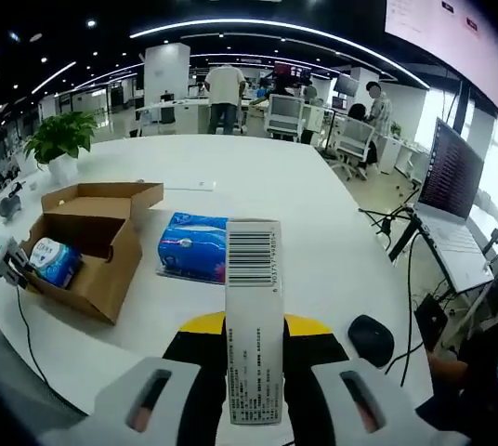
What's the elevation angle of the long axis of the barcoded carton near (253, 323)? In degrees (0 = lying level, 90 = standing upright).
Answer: 28°
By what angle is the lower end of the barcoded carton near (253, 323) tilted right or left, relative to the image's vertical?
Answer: Right by 2°
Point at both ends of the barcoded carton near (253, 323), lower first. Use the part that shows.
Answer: (256, 424) and (250, 218)
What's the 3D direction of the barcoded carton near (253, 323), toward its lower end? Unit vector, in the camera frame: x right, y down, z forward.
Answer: x=0.03, y=0.93, z=-0.38
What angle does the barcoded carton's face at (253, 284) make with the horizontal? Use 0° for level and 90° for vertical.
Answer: 30°
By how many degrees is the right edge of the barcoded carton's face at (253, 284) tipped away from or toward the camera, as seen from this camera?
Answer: Away from the camera by 4°
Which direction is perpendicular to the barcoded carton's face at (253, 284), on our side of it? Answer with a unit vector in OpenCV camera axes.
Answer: x=0.04, y=-0.34, z=-0.94
